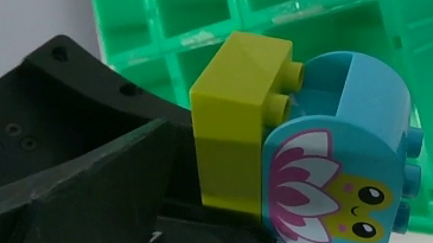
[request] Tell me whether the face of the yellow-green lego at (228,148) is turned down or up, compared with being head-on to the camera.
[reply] Down
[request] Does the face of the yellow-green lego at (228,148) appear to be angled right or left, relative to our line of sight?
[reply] Left
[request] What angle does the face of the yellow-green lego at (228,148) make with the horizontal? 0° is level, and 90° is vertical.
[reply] 31 degrees
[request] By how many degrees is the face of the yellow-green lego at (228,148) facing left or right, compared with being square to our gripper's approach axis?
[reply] Left by 13 degrees
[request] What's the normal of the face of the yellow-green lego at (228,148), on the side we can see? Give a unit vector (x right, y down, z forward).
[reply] x=-0.39, y=0.60, z=-0.70
